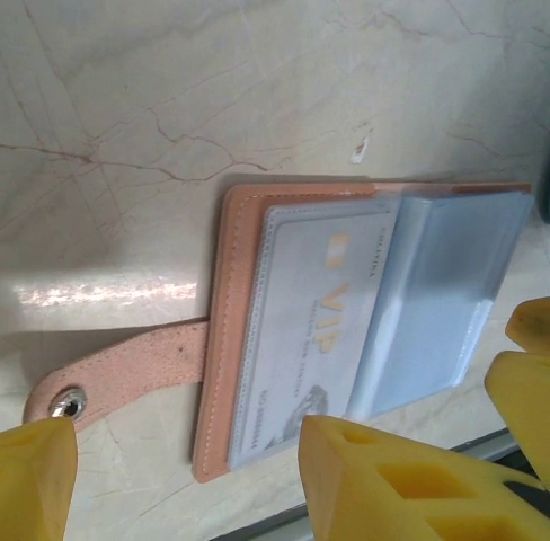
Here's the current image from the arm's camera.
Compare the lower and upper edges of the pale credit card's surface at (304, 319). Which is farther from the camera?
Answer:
the lower edge
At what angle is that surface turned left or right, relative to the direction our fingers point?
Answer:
27 degrees right
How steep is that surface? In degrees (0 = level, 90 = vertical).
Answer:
1 degree
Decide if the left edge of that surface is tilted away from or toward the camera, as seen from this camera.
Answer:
toward the camera
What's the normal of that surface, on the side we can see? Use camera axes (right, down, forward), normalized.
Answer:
[0.62, 0.35, -0.70]
